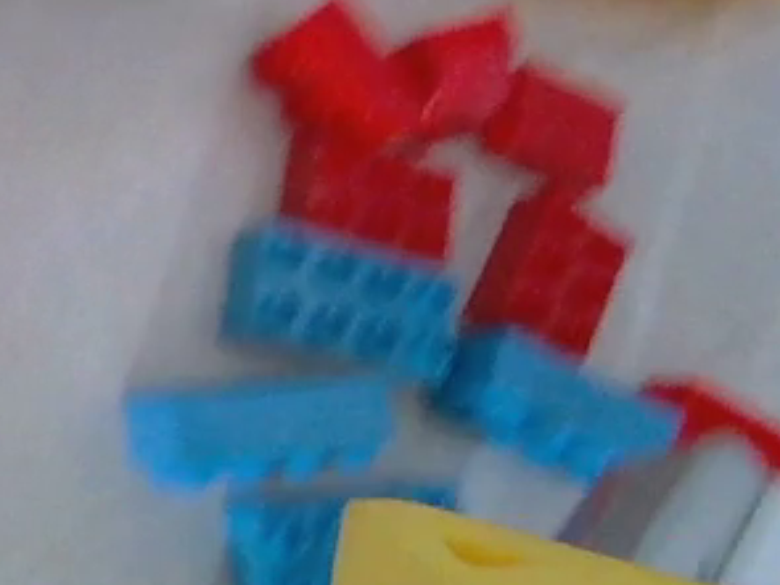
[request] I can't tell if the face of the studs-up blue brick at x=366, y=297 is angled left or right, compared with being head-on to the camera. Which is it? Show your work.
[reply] Normal (right, down, forward): [0.54, -0.06, -0.84]
Result: Right
